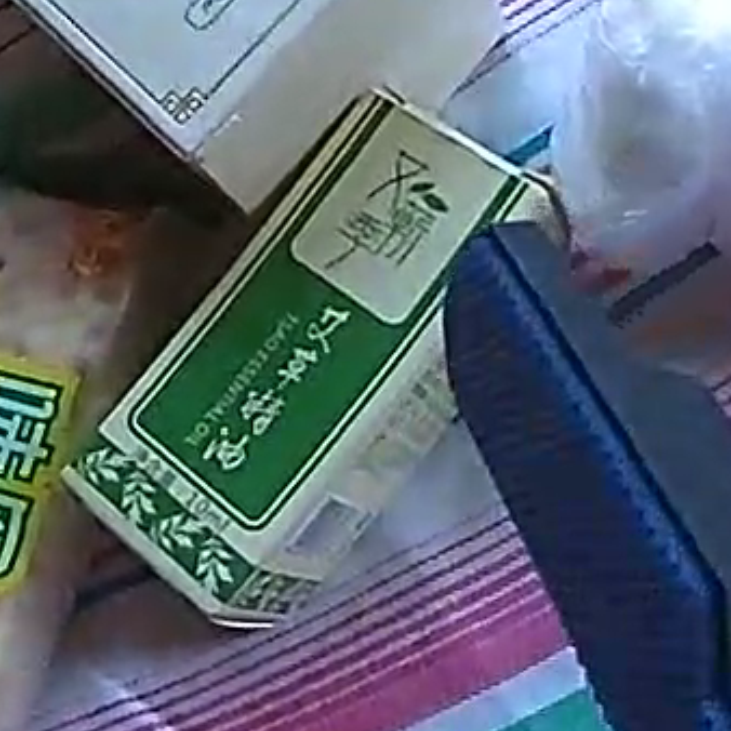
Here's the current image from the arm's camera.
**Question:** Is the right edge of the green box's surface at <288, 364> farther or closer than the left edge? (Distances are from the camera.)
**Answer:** closer

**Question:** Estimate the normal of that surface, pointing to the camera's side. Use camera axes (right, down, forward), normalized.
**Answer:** [-0.26, -0.21, -0.94]

